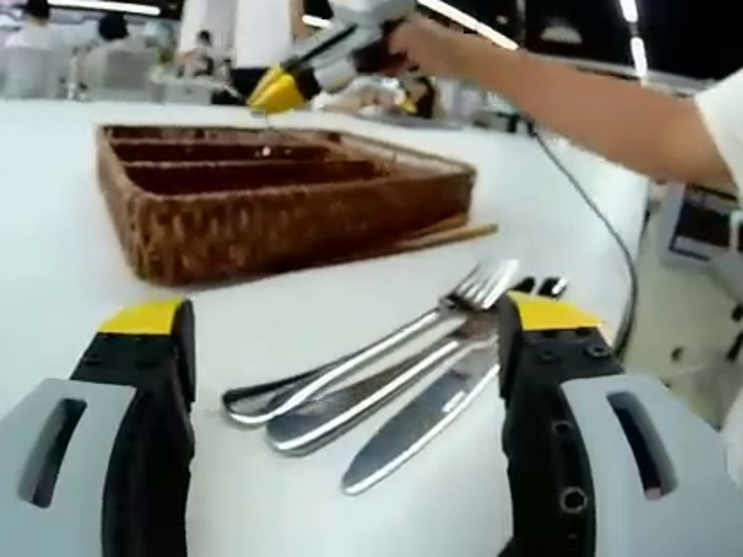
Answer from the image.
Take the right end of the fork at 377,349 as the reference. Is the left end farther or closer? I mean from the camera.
closer
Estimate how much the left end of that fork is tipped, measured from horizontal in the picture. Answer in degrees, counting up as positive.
-28
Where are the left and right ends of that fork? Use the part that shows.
227,415 and 516,260
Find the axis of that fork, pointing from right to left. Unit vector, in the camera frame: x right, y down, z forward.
[-0.68, 0.25, -0.69]
